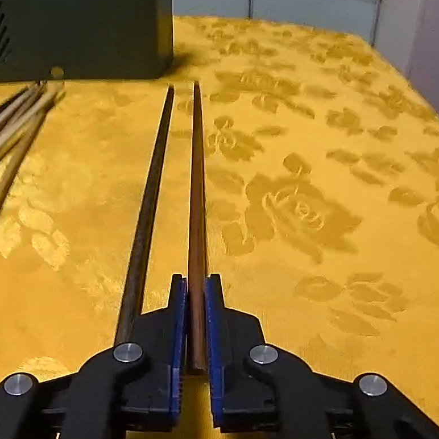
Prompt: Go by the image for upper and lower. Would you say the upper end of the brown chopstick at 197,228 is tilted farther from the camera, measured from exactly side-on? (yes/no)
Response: yes

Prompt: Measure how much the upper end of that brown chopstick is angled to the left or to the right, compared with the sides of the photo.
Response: 0°

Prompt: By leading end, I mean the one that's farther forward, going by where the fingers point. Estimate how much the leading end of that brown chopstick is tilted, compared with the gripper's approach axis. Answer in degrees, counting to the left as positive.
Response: 0

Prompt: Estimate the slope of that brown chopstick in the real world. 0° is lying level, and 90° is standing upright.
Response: 3°

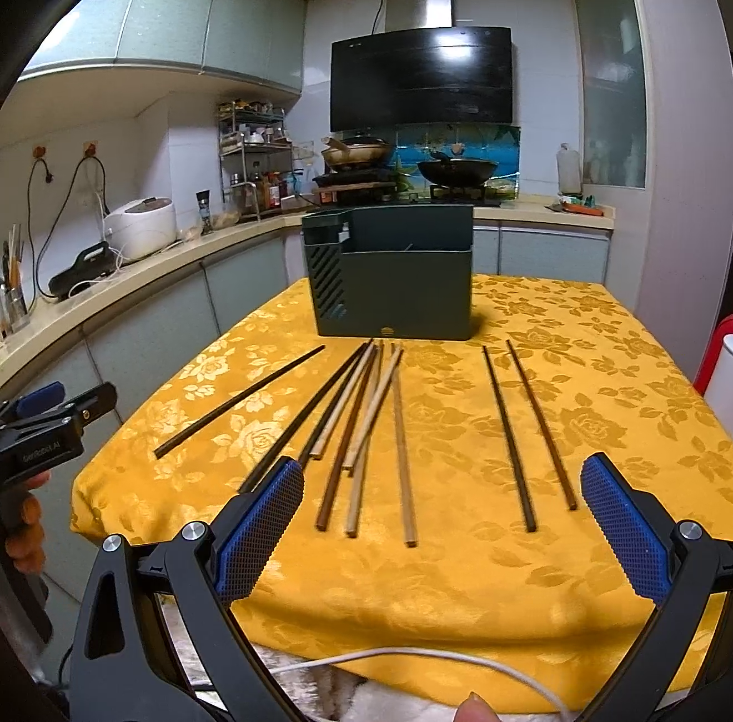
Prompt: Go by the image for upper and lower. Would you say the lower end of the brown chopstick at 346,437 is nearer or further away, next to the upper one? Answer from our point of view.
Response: nearer

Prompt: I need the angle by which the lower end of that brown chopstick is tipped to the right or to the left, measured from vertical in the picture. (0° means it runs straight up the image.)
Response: left by 17°

